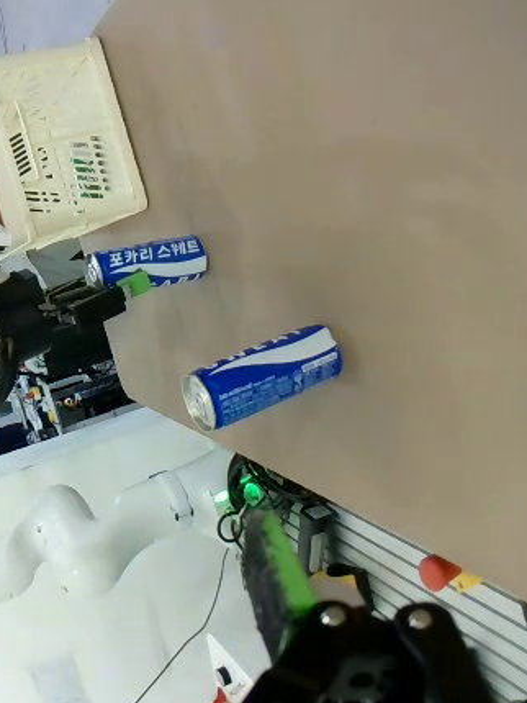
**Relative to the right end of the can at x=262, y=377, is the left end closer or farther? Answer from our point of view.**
Closer

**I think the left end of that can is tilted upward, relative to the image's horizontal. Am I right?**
No

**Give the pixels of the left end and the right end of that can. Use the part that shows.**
x=188, y=409 and x=337, y=343

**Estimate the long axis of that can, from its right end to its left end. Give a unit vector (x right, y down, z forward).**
(-0.81, 0.34, -0.47)

